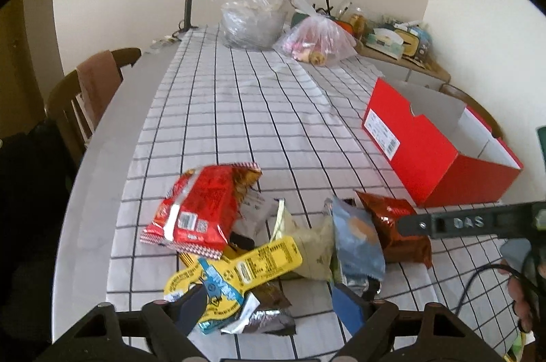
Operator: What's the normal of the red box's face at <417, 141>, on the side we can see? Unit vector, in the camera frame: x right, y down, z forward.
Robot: [-0.97, 0.07, -0.23]
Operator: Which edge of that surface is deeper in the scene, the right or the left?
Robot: the left edge
